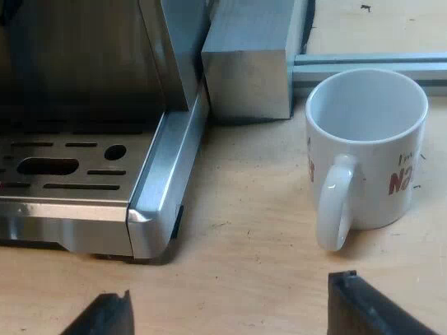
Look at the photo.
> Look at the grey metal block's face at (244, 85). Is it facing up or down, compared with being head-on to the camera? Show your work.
Normal (right, down, forward): [-0.14, 0.70, -0.70]
Result: down
